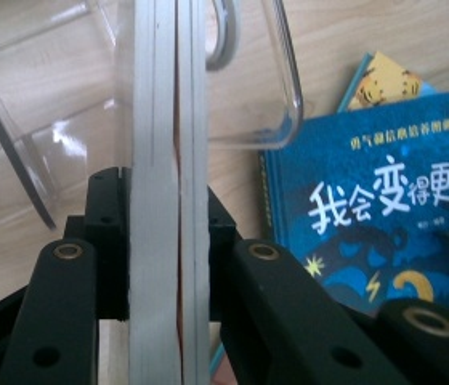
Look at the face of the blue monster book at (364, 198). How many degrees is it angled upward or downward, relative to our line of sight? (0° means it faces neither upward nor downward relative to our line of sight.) Downward by 9°.
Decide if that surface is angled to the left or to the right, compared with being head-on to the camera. To the right.
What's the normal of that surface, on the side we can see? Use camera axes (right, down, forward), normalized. [0.46, 0.10, -0.88]
